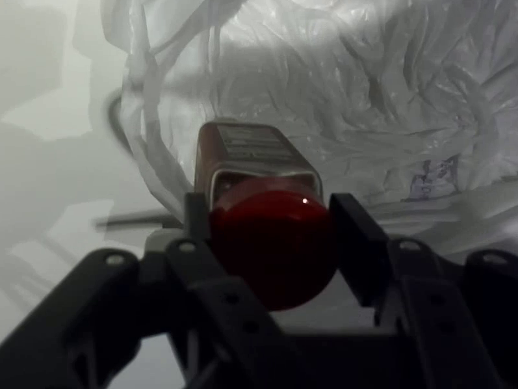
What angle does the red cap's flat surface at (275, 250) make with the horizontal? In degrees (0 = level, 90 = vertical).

11 deg

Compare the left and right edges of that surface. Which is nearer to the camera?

left

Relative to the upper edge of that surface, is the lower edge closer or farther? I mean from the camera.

farther

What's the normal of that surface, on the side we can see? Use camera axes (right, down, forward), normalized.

(0.17, 0.28, -0.95)

